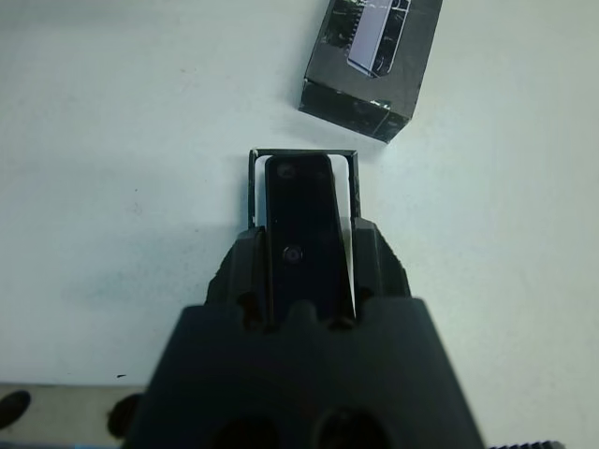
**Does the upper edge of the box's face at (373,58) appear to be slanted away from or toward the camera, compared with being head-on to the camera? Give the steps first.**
Normal (right, down, forward): x=0.06, y=-0.15, z=-0.99
Result: Away.

